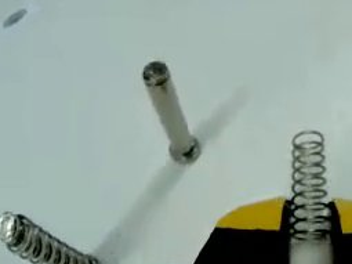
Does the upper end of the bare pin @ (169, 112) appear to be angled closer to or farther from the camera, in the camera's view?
closer
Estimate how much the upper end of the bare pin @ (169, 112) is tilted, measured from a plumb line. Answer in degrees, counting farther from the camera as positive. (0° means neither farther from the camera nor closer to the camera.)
-1
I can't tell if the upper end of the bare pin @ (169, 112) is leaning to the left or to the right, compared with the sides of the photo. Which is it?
left
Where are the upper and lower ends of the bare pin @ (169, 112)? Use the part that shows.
(151, 61) and (190, 162)
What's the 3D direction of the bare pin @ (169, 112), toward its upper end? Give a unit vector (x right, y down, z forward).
(-0.24, -0.57, -0.78)
